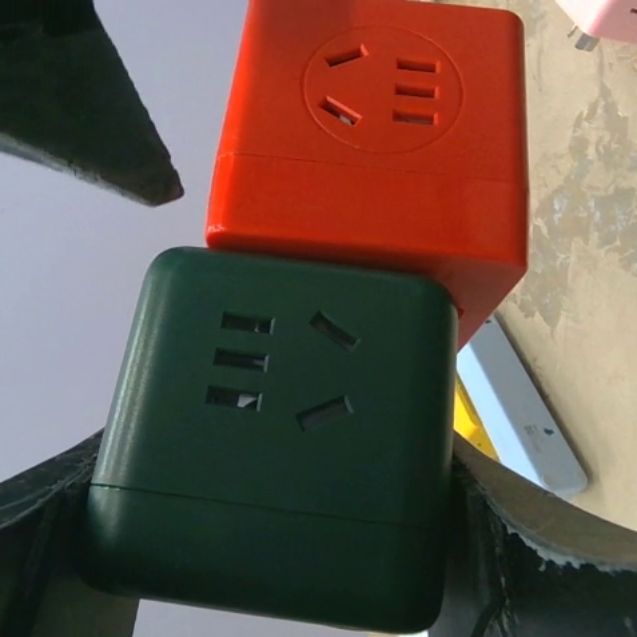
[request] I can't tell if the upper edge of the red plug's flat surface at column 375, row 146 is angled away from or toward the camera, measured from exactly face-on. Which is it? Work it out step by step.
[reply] Normal (right, down, forward): x=0.06, y=-0.32, z=-0.95
Result: Away.
